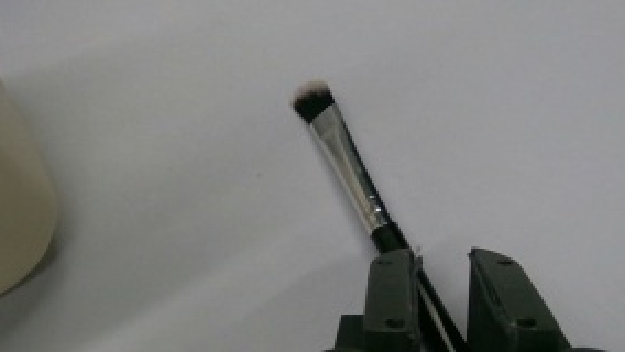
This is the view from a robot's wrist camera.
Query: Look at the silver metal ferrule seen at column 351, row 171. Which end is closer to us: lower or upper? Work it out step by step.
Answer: Ends: lower column 379, row 227; upper column 321, row 111
Axis, upper to lower (right, down, forward): [0.34, 0.74, -0.58]
Result: Lower
